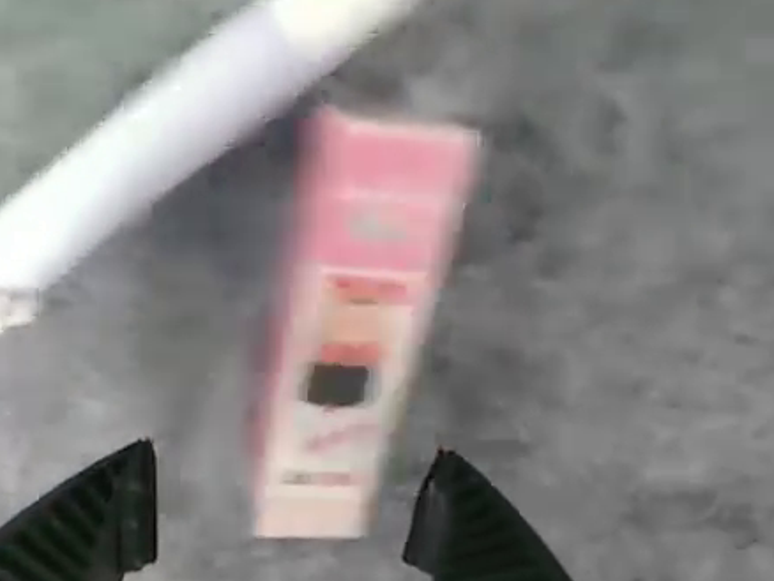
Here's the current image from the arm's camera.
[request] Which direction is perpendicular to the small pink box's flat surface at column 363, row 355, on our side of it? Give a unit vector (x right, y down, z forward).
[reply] (0.16, 0.43, -0.89)
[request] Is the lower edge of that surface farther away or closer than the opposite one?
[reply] farther away
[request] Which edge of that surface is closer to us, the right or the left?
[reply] left
